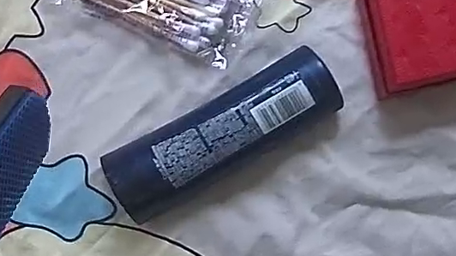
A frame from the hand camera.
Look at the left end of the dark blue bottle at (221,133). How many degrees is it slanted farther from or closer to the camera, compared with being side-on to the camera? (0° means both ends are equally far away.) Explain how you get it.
Ends: left (114,195); right (325,66)
Axis, right to left (right, down, forward): [-0.85, 0.53, 0.00]
Result: farther from the camera by 1°

